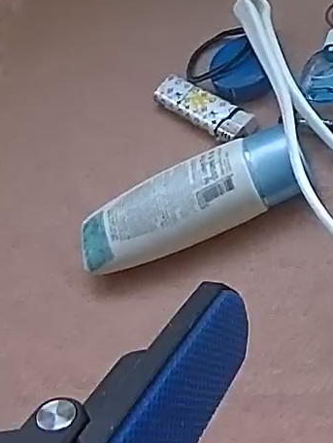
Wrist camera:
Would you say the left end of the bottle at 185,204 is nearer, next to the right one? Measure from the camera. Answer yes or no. no
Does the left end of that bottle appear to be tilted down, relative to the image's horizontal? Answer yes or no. yes
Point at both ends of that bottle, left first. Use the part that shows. 80,258 and 292,151
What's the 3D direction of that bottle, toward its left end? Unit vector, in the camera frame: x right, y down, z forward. (-0.84, 0.42, 0.34)
